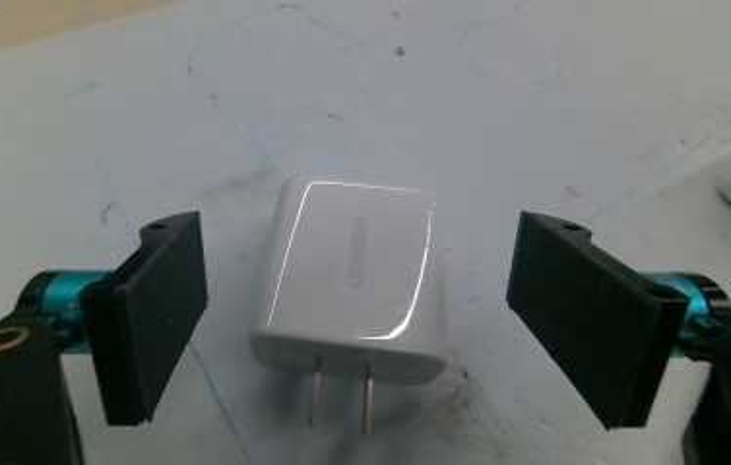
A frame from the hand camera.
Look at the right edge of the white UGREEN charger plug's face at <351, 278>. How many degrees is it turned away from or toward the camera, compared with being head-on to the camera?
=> Away by 7°
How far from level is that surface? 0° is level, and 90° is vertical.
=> 1°
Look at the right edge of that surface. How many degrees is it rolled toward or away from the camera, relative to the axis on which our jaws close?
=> Away by 2°
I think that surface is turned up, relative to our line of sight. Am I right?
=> Yes
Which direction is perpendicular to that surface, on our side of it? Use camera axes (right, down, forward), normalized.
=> (0.13, -0.54, -0.83)
